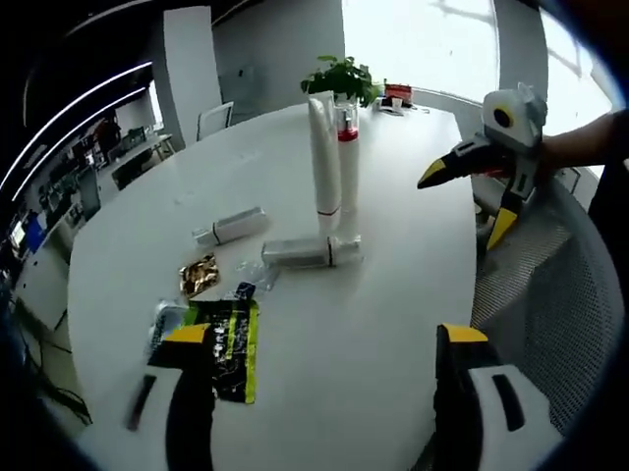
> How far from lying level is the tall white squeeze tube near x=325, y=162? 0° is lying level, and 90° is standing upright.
88°
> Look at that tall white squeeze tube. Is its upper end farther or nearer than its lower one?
nearer
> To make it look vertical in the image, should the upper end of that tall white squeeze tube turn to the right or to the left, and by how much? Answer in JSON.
{"turn": "right", "degrees": 4}
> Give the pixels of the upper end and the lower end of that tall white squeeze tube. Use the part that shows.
x=320, y=92 and x=330, y=234
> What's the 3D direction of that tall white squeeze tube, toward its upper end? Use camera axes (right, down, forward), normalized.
[-0.09, -0.74, -0.66]
